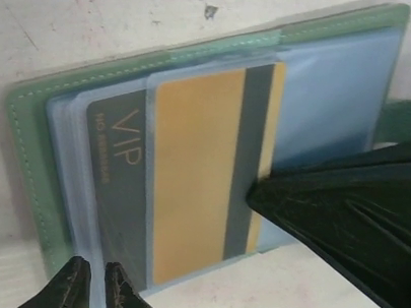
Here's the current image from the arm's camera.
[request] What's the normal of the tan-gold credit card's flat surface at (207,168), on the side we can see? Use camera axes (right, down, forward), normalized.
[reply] [0.51, 0.38, -0.77]
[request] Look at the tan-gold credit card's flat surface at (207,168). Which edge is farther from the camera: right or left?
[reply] The right edge
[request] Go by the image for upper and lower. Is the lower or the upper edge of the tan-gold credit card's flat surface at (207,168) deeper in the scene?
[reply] The lower edge
